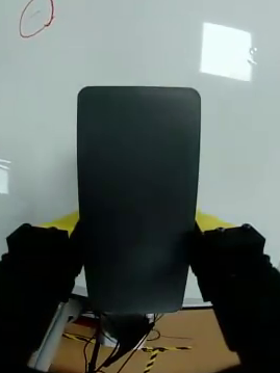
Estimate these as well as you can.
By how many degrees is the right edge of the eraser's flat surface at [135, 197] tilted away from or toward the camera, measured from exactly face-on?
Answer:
1° away from the camera
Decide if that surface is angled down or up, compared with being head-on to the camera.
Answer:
Down
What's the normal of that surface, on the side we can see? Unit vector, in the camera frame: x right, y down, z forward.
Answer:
(0.03, 0.28, -0.96)
